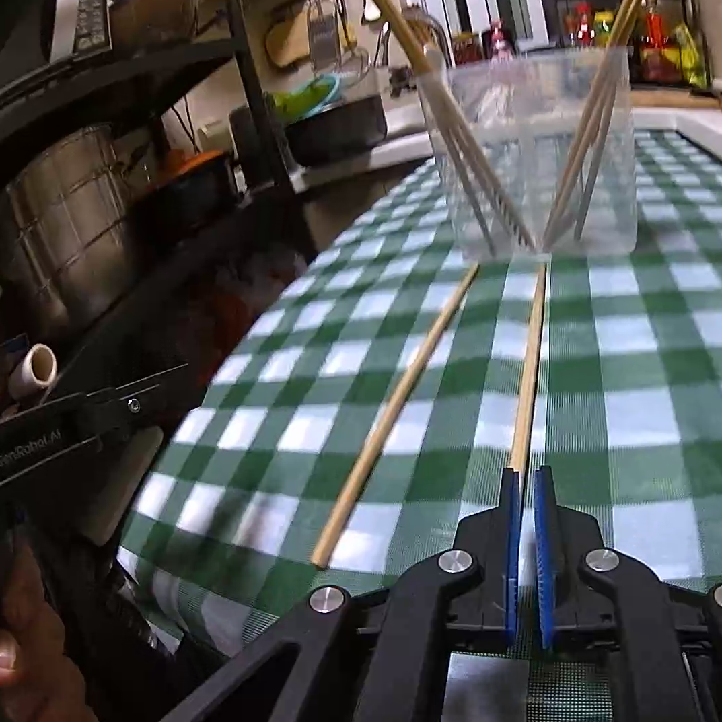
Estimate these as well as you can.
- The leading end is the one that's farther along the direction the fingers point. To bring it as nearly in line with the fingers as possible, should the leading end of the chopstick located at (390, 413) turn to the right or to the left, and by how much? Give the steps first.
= Ends: upper (476, 264); lower (316, 566)
Axis, lower to upper (right, down, forward): [0.46, -0.66, 0.59]
Fingers: [0.37, -0.21, 0.91]
Result: turn it 14° left
